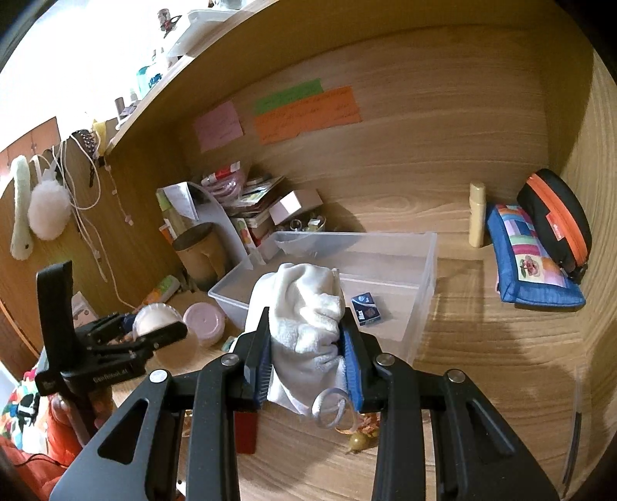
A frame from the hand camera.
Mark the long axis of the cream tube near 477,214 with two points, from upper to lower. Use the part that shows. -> 477,182 and 475,247
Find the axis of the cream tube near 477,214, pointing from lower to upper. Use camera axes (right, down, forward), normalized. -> [-0.29, -0.82, -0.50]
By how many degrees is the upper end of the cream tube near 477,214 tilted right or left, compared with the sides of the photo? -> 2 deg right.
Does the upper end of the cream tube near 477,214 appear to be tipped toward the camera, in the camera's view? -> Yes.
